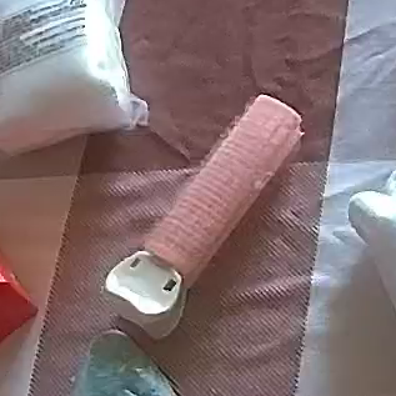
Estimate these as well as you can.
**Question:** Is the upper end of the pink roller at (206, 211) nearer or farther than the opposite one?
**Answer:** Farther.

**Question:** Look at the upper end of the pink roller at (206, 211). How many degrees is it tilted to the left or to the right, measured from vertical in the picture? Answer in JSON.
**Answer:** {"direction": "right", "degrees": 36}

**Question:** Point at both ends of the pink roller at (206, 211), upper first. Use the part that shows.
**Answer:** (284, 103) and (129, 320)

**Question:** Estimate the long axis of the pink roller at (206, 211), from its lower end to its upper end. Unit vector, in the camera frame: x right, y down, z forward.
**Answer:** (0.56, -0.77, 0.29)

